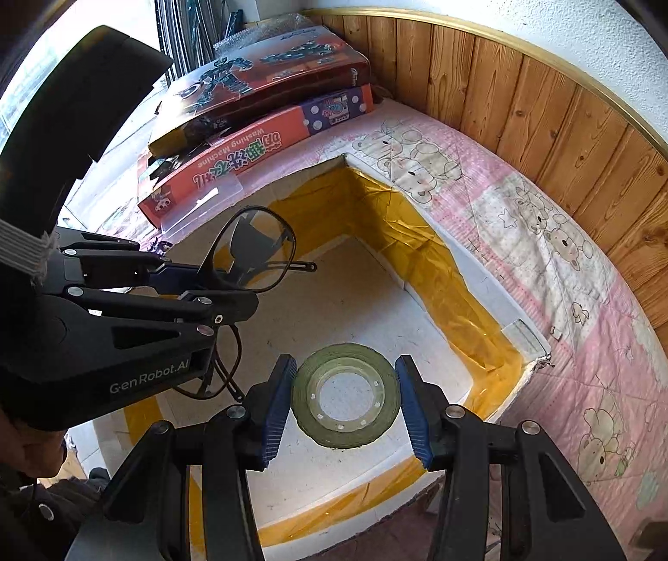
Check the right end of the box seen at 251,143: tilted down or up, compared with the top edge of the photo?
up
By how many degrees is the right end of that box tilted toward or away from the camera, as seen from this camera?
away from the camera by 14°
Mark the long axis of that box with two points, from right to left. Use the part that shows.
373,98 and 142,213
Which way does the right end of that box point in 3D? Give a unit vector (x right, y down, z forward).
(0.81, -0.54, 0.21)
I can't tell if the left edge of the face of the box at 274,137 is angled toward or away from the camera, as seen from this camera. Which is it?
toward the camera
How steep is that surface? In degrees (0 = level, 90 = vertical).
79°
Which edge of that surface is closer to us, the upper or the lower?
the upper edge
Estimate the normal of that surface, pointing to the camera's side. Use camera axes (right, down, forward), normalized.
(0.55, 0.59, -0.59)
